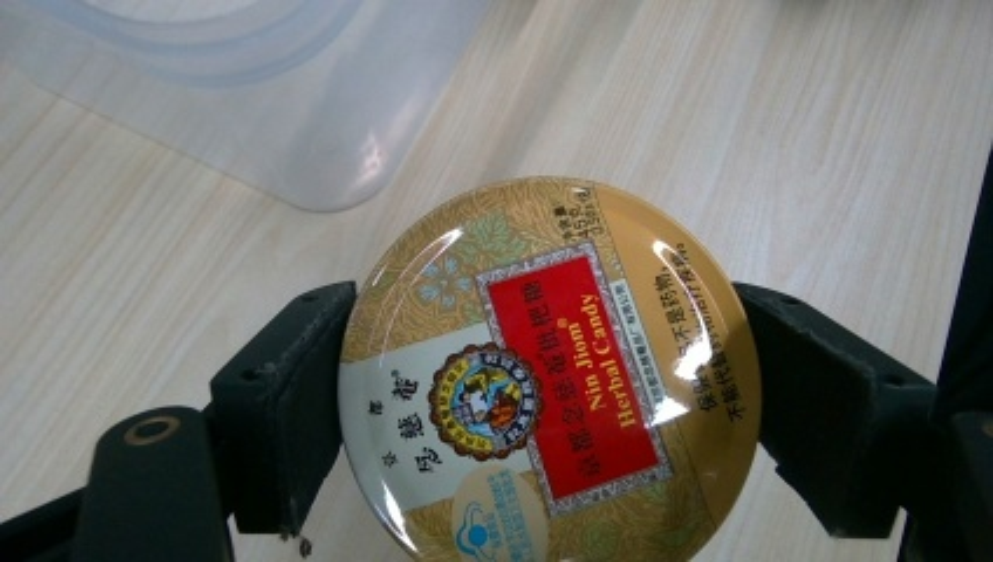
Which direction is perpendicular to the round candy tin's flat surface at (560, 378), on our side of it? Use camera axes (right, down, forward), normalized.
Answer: x=0.03, y=-0.12, z=-0.99
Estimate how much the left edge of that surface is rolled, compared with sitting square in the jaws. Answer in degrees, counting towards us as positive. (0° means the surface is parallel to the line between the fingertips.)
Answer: 2
